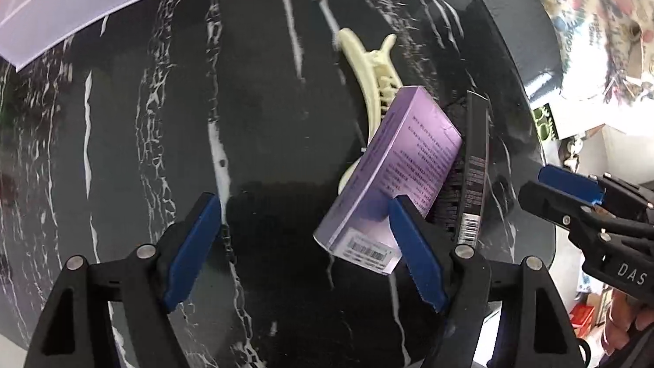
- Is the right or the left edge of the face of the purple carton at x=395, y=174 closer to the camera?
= left
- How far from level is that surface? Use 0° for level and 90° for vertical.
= 23 deg
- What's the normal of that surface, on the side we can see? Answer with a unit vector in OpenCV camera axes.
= (0.43, 0.23, -0.87)
